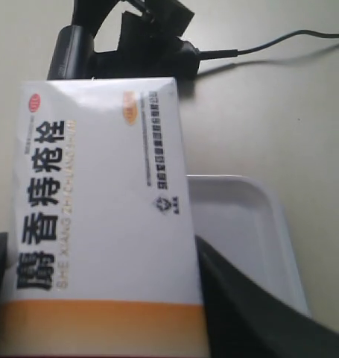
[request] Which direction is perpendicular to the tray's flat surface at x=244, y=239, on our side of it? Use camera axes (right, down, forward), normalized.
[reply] [0.01, -0.56, -0.83]
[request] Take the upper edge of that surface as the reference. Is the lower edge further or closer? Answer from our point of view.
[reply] closer
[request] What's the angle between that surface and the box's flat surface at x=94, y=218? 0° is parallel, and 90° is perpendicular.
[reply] 12 deg
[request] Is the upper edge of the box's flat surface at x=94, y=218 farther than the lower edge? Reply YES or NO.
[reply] YES
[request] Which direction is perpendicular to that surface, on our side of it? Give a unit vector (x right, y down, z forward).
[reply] [0.18, -0.44, -0.88]
